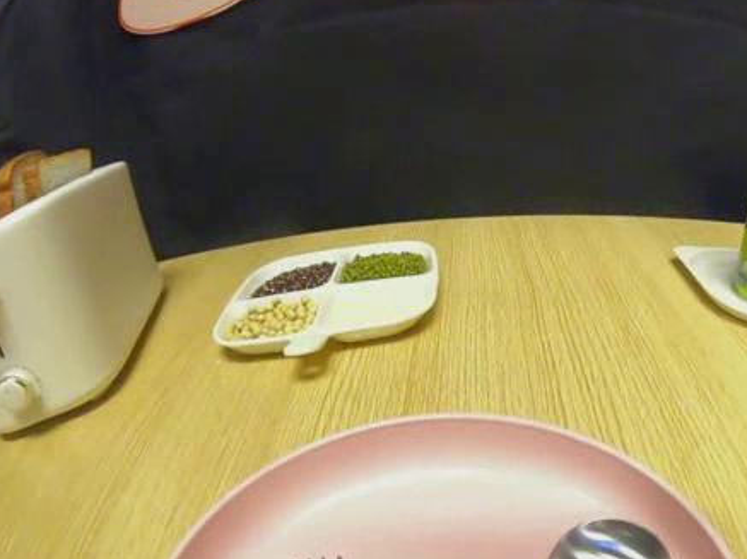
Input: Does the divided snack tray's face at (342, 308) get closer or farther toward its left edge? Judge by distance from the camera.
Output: farther
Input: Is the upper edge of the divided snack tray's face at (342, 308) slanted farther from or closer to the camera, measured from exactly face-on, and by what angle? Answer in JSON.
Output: {"direction": "farther", "degrees": 63}
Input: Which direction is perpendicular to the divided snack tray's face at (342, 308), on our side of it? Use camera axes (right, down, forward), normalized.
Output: x=-0.15, y=-0.90, z=-0.40
